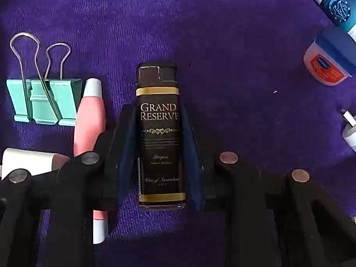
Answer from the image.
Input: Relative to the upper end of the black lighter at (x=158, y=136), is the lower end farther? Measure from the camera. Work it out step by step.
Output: Ends: lower (x=161, y=209); upper (x=156, y=62)
Axis, upper to lower (right, down, forward): [0.06, 0.99, -0.15]
Result: No
